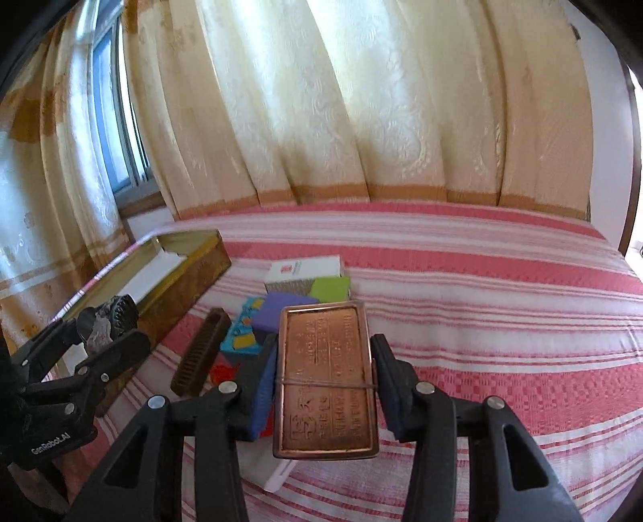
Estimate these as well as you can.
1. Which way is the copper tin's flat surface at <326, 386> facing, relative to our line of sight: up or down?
Up.
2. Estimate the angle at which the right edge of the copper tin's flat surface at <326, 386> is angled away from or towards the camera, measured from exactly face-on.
6 degrees towards.
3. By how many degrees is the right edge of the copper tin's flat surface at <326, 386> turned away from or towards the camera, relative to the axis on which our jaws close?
7 degrees towards.
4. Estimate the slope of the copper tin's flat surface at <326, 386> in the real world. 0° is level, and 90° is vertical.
14 degrees.
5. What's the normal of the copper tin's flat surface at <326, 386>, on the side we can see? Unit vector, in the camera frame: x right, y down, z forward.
(-0.12, -0.71, -0.70)
